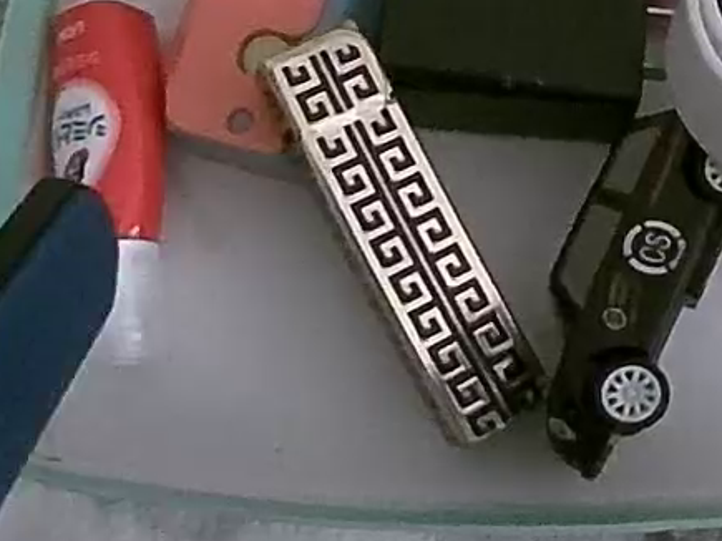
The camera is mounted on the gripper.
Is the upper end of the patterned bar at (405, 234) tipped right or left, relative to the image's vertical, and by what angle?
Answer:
26° left
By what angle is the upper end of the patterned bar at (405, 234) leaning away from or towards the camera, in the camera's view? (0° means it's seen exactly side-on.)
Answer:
3° towards
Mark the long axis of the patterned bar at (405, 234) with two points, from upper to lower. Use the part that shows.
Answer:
(314, 37) and (504, 427)
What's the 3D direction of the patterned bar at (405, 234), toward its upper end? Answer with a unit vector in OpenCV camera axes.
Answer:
(-0.42, -0.90, -0.06)
